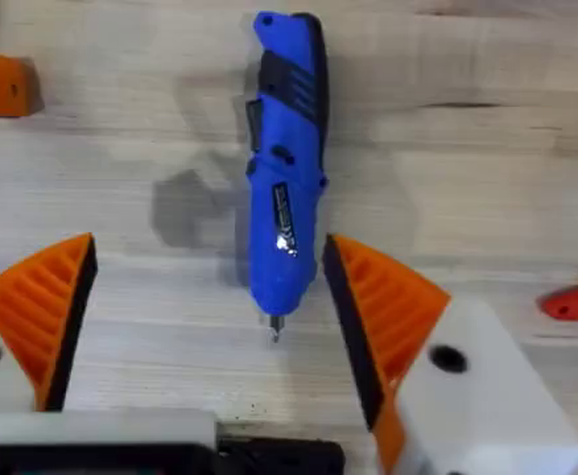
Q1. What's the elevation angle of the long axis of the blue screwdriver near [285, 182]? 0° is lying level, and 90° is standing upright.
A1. 3°.

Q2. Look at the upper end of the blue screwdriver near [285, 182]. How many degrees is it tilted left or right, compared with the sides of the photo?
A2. Right by 4°.

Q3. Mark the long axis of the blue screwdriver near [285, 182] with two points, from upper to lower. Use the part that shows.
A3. [297, 12] and [274, 340]

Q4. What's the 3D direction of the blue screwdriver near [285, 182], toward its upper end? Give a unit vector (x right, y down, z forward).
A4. x=0.07, y=-0.98, z=-0.19

